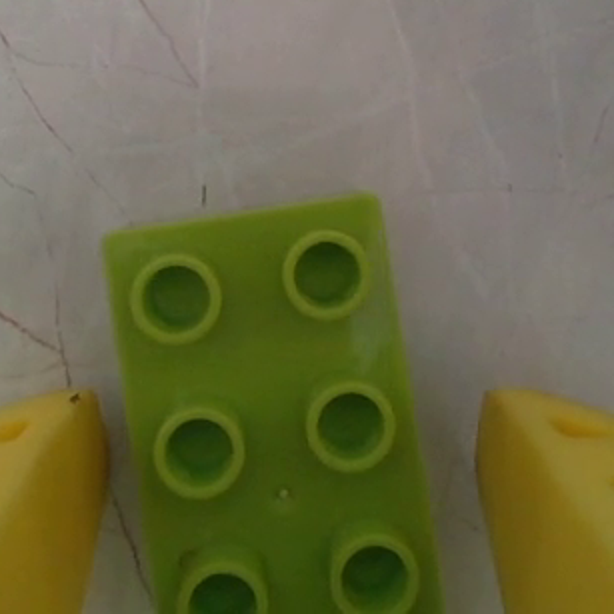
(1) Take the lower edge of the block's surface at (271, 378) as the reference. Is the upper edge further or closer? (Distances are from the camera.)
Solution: Closer
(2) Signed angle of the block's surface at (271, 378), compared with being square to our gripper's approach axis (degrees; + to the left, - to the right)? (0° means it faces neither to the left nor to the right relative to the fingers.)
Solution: -1
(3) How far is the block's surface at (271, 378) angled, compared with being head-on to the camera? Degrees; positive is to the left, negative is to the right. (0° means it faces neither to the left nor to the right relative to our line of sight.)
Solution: 0
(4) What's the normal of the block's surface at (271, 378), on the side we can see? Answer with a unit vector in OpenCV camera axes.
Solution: x=0.04, y=0.18, z=-0.98
